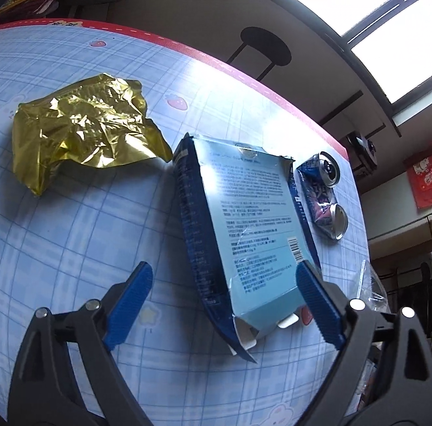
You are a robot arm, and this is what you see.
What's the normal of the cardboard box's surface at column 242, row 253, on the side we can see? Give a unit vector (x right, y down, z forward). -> [0.57, -0.35, -0.75]
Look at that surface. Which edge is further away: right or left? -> The right edge.
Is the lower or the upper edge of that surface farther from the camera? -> The upper edge.
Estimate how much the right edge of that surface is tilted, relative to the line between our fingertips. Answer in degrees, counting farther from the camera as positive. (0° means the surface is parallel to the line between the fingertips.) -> 36
